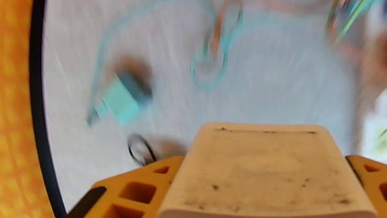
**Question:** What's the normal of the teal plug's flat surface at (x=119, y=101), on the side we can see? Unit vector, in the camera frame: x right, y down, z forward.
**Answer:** (-0.21, 0.10, -0.97)

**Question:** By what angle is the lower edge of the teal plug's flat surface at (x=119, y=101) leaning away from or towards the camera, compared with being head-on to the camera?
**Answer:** 5° away

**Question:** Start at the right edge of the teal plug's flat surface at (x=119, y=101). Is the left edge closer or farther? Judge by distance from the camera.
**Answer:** farther

